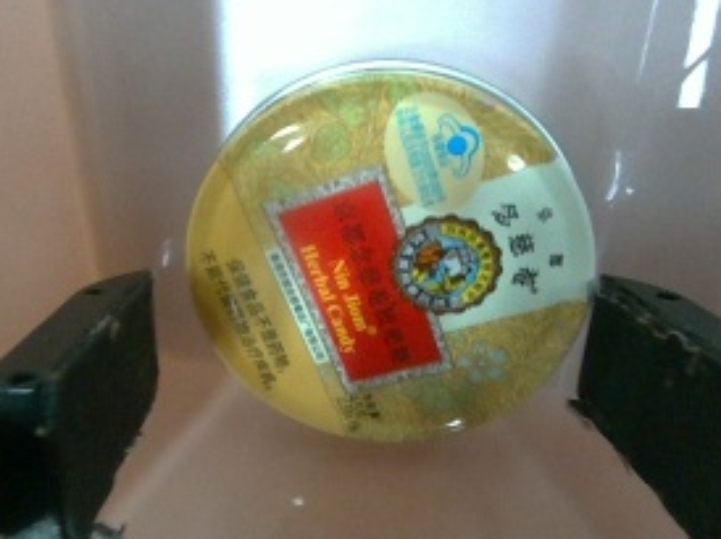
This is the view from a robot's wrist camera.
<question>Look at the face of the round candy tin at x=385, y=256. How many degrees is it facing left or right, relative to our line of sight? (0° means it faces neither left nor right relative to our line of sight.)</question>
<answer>Left by 1°.</answer>
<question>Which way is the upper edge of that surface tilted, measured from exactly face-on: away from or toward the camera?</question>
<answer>Toward the camera.</answer>
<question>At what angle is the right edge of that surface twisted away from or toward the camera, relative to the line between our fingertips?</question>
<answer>Toward the camera by 8°.</answer>
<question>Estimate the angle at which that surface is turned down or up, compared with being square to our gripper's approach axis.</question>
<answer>Down by 8°.</answer>
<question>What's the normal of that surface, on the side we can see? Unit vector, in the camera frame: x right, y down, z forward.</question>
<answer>[-0.06, 0.41, -0.91]</answer>
